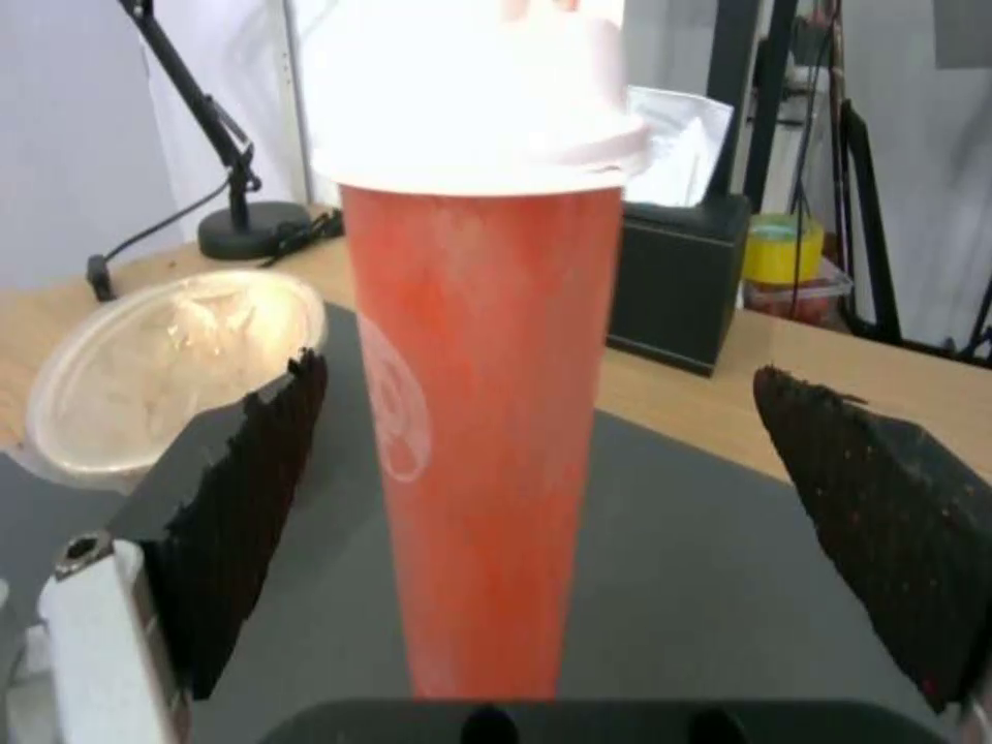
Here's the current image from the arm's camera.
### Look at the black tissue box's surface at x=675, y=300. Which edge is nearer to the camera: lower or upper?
Upper

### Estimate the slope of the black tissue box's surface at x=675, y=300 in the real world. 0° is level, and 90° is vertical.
88 deg

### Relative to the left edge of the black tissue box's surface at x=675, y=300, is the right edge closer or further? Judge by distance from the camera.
Closer

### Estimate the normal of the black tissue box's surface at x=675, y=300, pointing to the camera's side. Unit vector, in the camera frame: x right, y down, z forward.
(-0.51, 0.38, -0.77)

